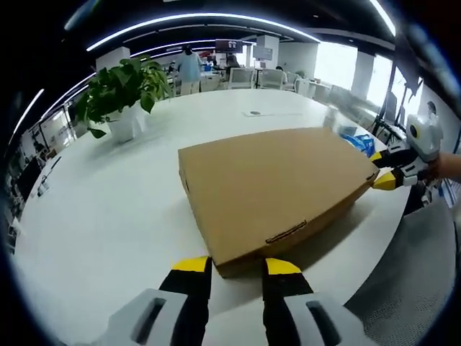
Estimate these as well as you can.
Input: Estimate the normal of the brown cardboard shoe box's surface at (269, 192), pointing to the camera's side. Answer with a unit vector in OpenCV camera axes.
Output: (-0.02, -0.75, -0.66)
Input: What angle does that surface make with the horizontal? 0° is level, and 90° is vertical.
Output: 1°
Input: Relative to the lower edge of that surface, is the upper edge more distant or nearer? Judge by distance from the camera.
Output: more distant
